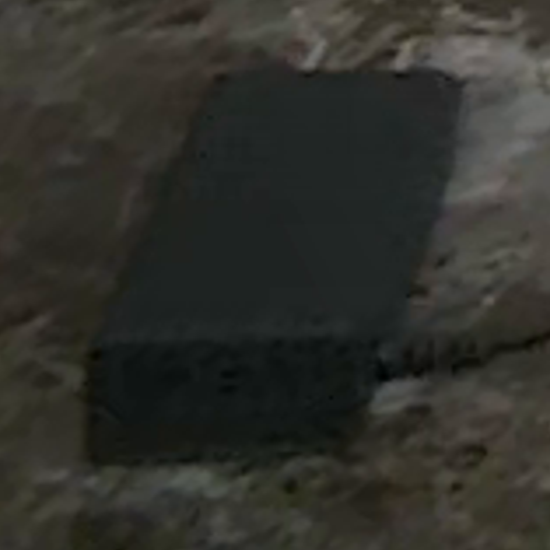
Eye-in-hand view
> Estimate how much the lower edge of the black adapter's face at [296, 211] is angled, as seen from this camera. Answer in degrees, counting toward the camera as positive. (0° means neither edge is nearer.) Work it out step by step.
Normal (right, down, forward): [-0.09, -0.65, -0.75]
Result: 42
